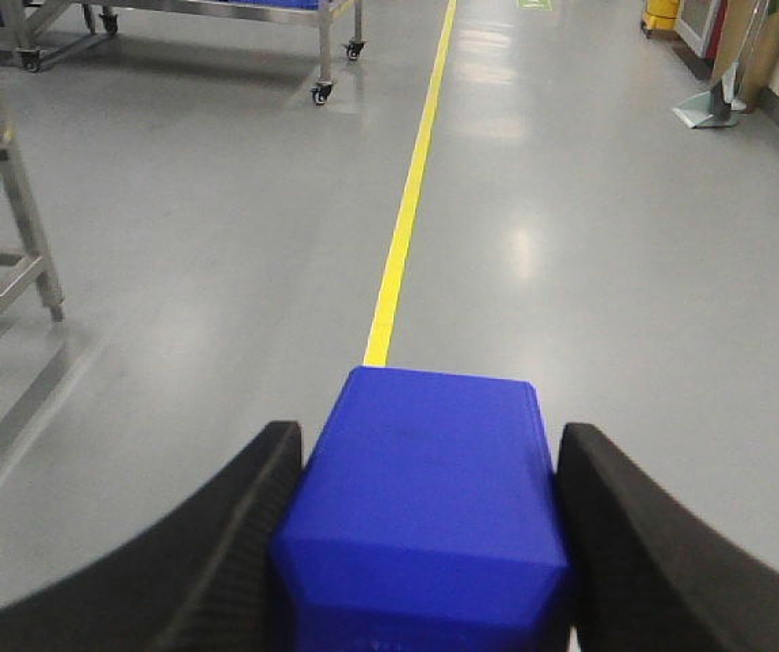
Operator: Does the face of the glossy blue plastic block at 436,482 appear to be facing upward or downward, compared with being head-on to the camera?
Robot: Up.
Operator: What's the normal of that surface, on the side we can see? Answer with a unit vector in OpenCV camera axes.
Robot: [0.06, -0.95, -0.29]
